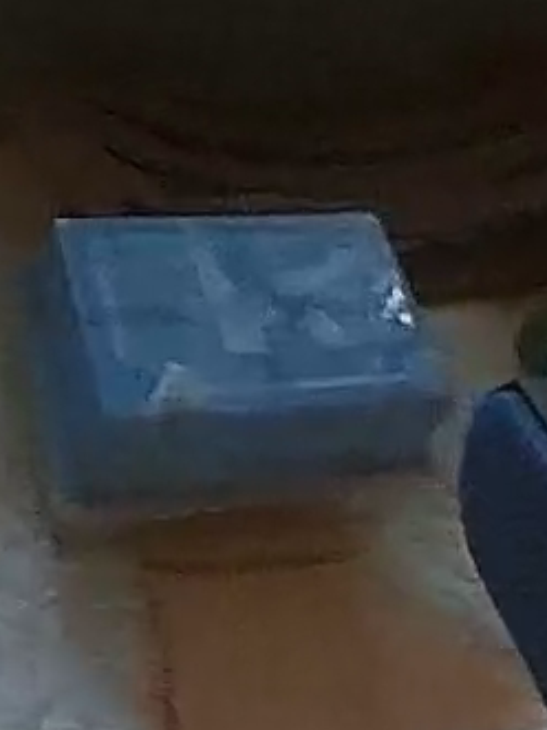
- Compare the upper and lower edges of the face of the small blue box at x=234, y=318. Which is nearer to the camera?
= Lower
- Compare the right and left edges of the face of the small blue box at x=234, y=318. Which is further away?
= Right
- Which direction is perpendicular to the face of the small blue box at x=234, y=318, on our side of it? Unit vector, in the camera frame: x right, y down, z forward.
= (0.29, -0.57, -0.77)
